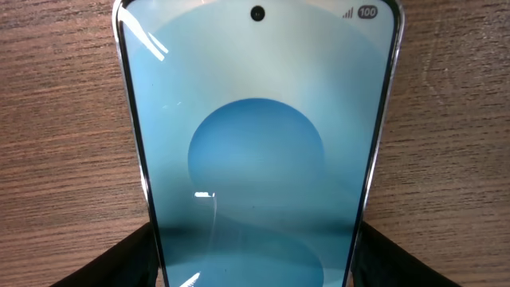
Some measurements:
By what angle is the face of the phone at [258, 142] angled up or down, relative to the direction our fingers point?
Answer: up by 6 degrees
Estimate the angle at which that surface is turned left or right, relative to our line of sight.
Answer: right by 2 degrees
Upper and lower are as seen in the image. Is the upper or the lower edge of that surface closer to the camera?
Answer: upper
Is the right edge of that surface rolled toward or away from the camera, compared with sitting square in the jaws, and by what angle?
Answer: away by 1 degree
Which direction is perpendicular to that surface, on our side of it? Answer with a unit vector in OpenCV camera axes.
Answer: (0.01, 0.35, -0.94)
